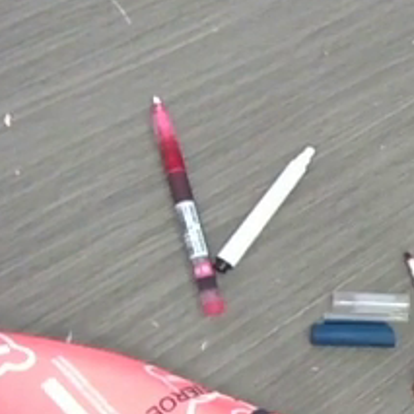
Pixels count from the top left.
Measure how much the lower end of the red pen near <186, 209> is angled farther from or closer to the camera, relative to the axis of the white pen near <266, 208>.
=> 8 degrees closer to the camera
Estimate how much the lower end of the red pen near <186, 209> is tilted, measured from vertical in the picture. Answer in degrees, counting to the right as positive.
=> 16
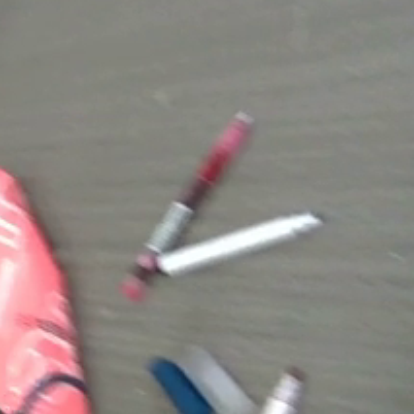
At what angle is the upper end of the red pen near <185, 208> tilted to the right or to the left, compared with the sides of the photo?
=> 35 degrees to the right
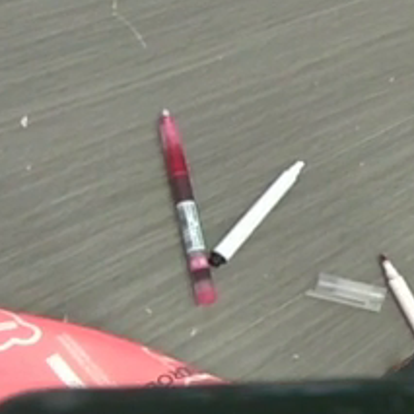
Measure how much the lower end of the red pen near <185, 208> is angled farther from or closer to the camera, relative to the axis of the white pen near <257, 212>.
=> 0 degrees
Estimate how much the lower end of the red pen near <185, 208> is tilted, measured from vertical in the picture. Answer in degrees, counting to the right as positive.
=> 13
